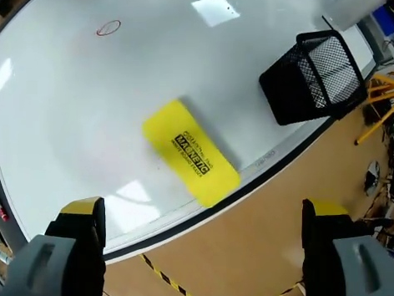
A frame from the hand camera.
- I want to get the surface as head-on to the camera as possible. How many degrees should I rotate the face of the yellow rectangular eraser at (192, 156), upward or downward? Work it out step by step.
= Normal (right, down, forward): (0.04, 0.02, -1.00)
Result: Turn it 4° upward
